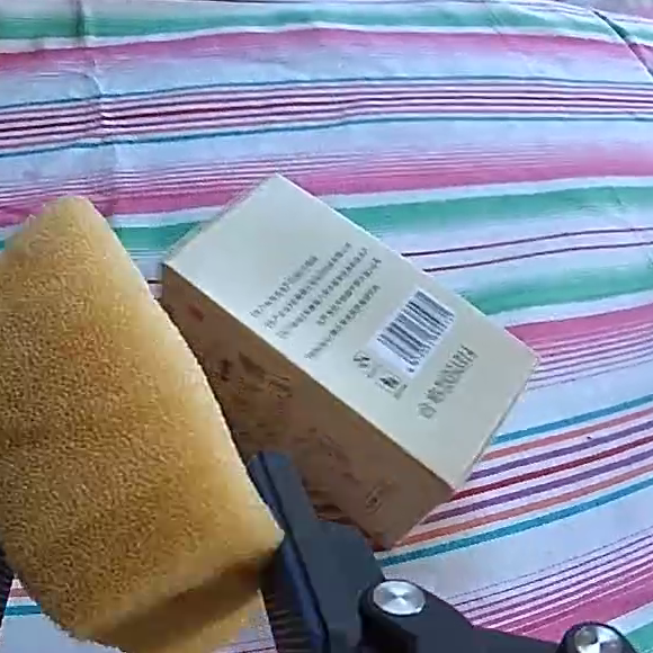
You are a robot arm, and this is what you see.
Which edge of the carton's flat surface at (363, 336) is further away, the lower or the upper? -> the upper edge
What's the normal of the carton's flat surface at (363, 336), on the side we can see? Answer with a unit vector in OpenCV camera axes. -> [0.19, -0.54, -0.82]
